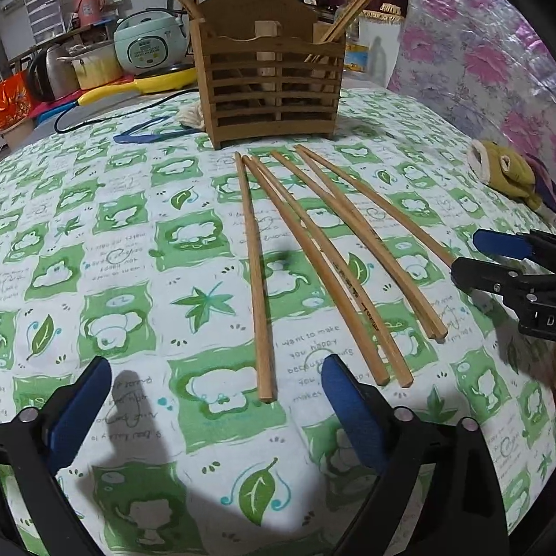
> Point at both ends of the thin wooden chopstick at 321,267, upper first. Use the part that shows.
243,157 and 384,384
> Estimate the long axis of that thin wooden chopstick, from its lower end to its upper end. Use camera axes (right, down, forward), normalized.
x=-0.38, y=-0.76, z=0.53
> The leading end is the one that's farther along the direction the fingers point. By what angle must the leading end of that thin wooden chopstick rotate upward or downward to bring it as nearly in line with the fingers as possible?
turn it 37 degrees down
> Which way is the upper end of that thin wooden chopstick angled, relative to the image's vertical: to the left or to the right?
left
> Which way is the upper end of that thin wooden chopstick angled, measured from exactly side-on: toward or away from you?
away
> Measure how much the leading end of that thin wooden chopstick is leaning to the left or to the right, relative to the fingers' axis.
18 degrees left
